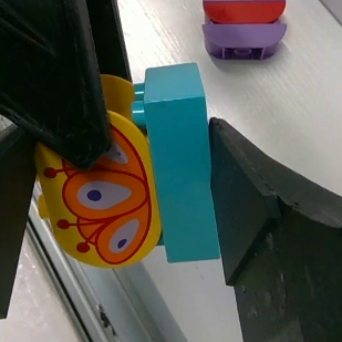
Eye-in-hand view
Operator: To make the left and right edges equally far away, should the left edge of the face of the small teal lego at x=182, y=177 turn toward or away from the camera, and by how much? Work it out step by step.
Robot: Normal (right, down, forward): x=0.02, y=0.44, z=-0.90
Result: Turn it away from the camera by 3°.
